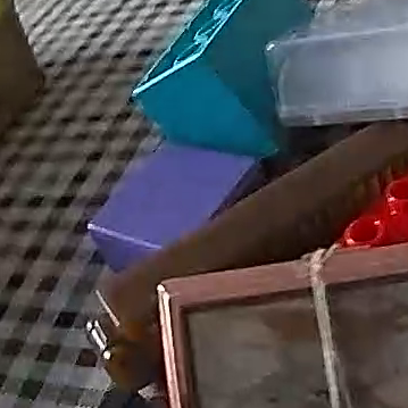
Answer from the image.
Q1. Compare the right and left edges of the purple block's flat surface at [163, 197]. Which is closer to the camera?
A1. The right edge.

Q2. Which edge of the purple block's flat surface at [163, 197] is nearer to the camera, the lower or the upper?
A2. The lower edge.

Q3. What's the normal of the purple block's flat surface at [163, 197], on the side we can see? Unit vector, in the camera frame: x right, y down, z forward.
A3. x=-0.32, y=-0.71, z=-0.62

